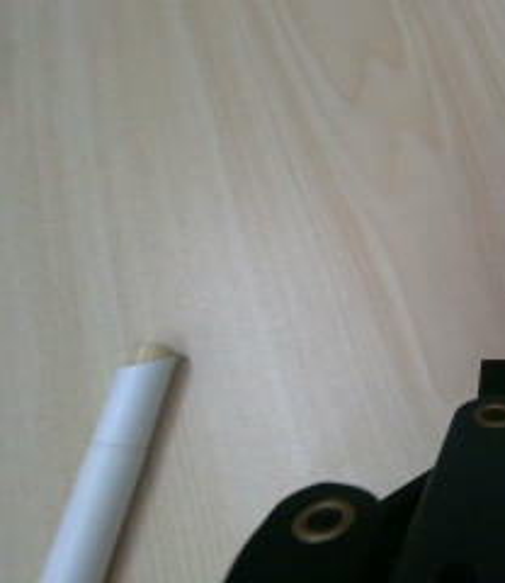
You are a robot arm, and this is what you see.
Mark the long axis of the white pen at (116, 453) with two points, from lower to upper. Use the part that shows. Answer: (71, 582) and (153, 343)
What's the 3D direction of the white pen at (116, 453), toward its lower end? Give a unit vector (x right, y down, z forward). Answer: x=-0.23, y=0.93, z=-0.30
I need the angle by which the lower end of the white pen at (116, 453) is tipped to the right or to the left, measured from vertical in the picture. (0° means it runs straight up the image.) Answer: Left by 19°.
